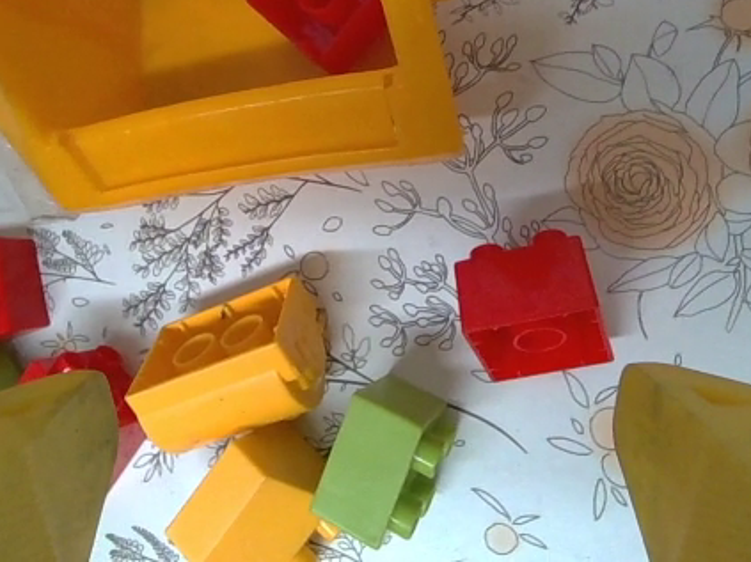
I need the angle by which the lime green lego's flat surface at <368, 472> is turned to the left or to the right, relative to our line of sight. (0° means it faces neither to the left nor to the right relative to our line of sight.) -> Left by 17°.
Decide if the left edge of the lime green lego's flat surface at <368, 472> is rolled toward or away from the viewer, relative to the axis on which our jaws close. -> Away.
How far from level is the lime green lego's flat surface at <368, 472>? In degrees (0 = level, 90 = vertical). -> 1°.
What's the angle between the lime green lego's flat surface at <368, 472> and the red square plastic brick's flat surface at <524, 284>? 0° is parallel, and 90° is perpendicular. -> 28°.
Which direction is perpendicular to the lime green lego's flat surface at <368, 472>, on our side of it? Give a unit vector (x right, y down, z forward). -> [-0.27, 0.02, -0.96]
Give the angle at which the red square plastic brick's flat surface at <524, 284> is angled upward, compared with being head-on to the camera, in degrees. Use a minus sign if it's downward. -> 26
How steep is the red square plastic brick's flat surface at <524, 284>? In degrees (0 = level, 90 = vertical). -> 28°.
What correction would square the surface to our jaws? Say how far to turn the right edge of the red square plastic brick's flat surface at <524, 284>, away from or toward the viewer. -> Turn it away from the viewer by 20°.
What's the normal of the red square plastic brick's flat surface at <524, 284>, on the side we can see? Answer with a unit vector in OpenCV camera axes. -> [-0.33, -0.44, -0.84]
